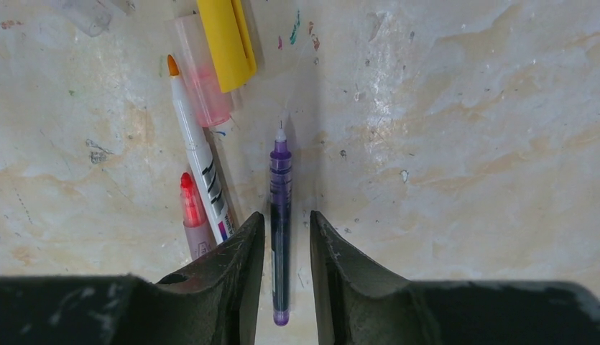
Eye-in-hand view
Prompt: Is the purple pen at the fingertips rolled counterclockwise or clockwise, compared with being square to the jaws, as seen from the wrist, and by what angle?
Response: 1° clockwise

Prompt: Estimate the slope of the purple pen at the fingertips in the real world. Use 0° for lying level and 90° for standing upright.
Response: 0°

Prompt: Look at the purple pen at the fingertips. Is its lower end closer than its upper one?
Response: no

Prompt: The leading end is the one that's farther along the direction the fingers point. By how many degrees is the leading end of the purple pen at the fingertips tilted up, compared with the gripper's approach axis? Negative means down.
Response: 69

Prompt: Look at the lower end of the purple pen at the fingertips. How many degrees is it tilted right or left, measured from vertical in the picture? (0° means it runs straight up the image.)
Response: 0°

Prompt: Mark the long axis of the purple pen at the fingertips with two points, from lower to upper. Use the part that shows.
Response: [281, 325] and [281, 121]

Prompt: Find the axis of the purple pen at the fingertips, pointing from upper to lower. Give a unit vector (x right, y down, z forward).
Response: x=-0.03, y=0.88, z=0.47

